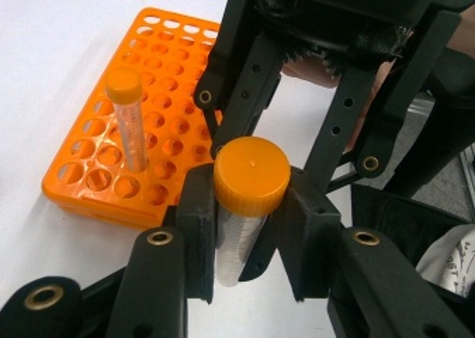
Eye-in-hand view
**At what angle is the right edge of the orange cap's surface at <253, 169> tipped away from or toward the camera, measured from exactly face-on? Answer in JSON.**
{"direction": "away", "degrees": 8}

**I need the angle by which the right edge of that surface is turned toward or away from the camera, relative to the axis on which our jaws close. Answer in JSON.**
{"direction": "away", "degrees": 1}

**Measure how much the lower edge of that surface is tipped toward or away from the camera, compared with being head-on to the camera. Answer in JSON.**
{"direction": "toward", "degrees": 34}

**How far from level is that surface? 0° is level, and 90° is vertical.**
7°

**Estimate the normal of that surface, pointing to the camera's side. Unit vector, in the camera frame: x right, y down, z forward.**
x=0.08, y=-0.55, z=-0.83

